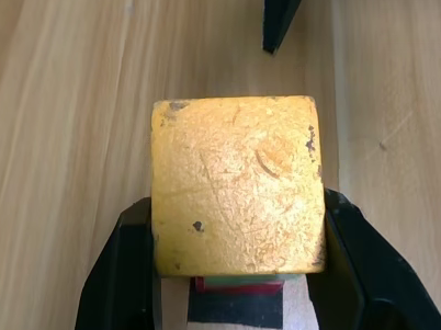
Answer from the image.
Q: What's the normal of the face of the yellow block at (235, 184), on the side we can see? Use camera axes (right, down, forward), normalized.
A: x=0.04, y=-0.18, z=-0.98
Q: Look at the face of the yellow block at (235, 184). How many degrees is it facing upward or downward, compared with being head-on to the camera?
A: 8 deg upward
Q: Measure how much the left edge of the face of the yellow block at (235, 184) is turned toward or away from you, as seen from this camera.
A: 4 deg toward me
